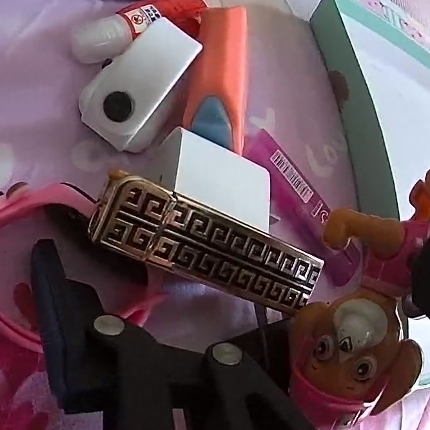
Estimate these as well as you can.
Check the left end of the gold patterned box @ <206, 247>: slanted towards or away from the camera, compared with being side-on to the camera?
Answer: towards
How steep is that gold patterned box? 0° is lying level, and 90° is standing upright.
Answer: 3 degrees
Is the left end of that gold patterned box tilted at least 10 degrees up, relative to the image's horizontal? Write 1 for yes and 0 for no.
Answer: 1
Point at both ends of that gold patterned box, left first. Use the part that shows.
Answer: <97, 203> and <313, 290>
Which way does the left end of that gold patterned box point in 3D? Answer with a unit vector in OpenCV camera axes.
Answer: [-0.83, -0.35, -0.44]
